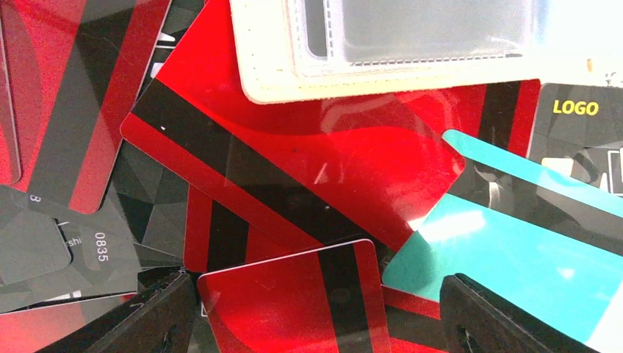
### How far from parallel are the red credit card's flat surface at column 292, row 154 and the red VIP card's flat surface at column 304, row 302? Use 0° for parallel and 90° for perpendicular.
2 degrees.

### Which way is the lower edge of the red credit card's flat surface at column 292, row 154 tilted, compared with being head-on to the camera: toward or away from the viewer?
Away from the viewer.

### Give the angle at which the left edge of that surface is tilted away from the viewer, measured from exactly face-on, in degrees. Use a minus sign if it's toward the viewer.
-4

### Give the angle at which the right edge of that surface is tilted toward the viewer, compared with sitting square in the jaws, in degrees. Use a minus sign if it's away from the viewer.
-9

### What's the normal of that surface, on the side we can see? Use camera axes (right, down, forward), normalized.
x=0.13, y=0.21, z=-0.97

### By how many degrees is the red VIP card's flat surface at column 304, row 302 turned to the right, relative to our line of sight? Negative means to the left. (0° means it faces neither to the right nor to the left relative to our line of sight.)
6

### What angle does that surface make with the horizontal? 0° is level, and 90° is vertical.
3 degrees.

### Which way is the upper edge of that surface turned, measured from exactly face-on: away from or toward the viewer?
Toward the viewer.

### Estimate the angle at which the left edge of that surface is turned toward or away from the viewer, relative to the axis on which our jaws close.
7 degrees toward the viewer.

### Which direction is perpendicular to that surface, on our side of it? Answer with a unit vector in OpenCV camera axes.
x=0.10, y=0.23, z=-0.97

